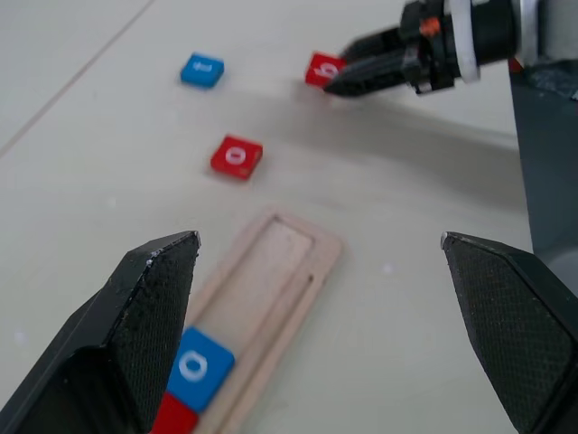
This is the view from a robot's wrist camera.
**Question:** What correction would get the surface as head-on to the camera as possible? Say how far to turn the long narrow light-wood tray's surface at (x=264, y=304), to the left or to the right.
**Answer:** Turn it left by 3°.

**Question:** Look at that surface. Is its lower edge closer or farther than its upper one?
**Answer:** Closer.

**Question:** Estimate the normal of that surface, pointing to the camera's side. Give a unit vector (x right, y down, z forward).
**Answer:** [0.12, -0.52, -0.85]

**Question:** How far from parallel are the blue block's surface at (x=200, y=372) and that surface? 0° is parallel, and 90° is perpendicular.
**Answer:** 1°.

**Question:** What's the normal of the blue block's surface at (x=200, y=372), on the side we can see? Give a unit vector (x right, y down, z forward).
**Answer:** [0.12, -0.51, -0.85]

